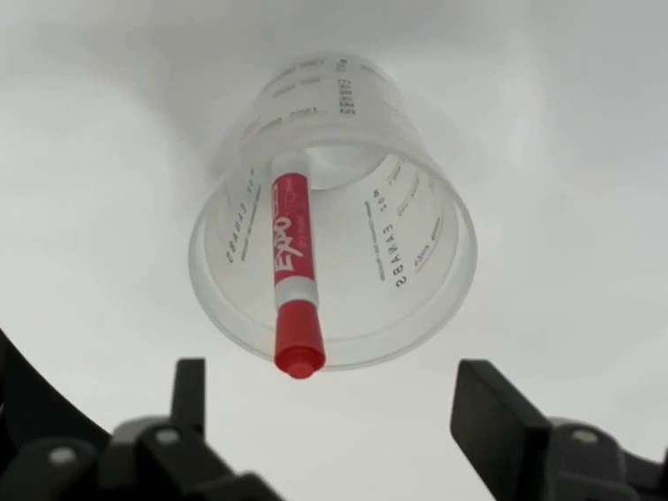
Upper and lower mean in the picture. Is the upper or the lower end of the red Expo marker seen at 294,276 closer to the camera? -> the lower end
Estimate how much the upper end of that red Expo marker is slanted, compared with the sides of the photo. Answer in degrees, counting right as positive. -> -3
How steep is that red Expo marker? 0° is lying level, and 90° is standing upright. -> 86°
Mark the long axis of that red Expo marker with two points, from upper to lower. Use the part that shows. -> 287,172 and 300,379
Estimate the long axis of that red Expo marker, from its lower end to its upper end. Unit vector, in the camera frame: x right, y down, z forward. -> [-0.09, -0.64, 0.77]
